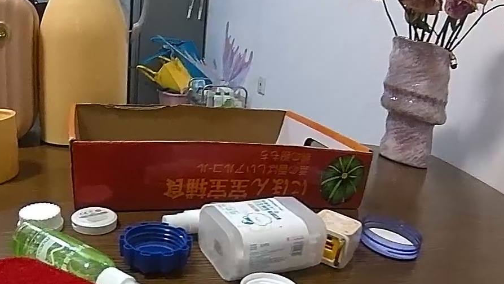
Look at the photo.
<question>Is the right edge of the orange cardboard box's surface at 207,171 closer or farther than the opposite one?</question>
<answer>Farther</answer>
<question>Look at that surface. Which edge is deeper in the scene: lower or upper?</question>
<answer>Lower</answer>
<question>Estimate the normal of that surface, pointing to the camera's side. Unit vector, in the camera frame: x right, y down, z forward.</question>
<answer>(0.37, 0.30, -0.88)</answer>
